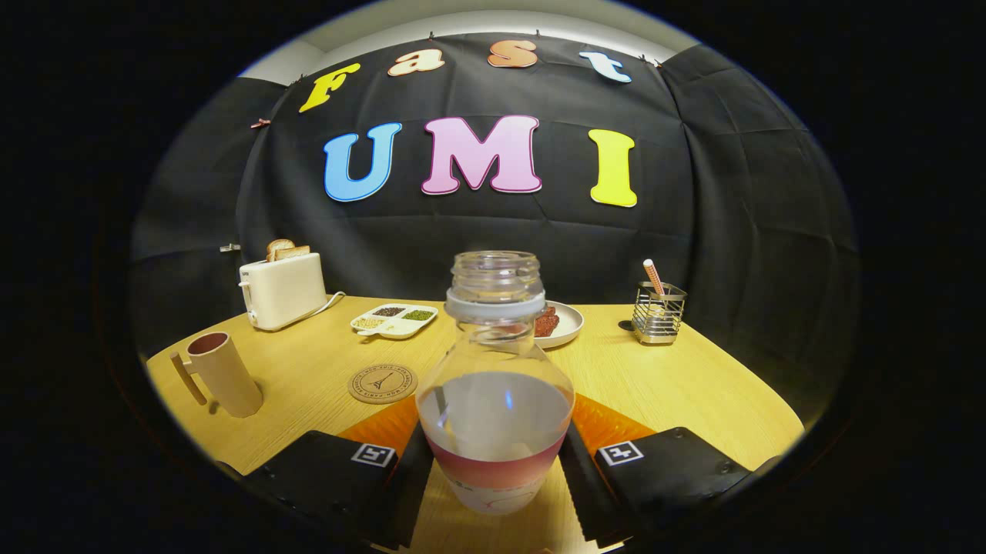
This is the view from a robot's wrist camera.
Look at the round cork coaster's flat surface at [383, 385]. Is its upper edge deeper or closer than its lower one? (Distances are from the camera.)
deeper
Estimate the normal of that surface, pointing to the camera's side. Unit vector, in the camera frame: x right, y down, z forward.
x=-0.05, y=-0.97, z=-0.22
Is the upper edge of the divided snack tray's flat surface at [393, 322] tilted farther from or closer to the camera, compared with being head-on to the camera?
farther
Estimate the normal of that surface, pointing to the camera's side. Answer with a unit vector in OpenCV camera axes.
x=-0.01, y=-0.98, z=-0.21
